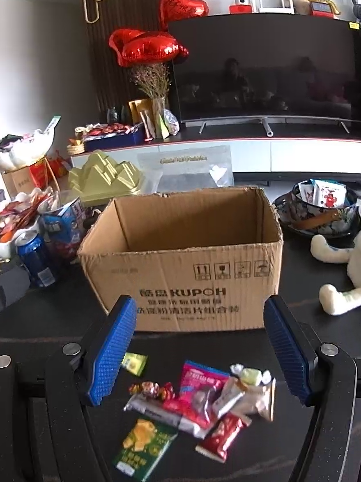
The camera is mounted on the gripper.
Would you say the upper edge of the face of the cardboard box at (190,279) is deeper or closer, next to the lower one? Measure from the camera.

closer

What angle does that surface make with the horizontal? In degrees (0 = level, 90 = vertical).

89 degrees

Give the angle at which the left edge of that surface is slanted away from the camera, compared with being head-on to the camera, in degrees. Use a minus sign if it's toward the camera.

6

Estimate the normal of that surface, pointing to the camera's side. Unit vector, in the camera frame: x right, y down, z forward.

(-0.10, 0.59, -0.80)

